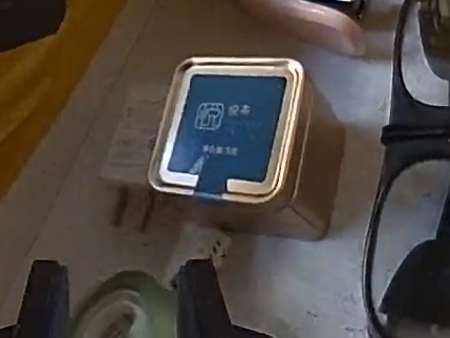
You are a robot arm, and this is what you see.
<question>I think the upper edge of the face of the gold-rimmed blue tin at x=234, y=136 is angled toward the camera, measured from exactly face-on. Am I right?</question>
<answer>no</answer>
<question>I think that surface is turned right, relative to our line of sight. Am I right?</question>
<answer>no</answer>
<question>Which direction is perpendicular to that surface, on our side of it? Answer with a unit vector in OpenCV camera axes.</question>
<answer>(-0.40, -0.30, -0.87)</answer>
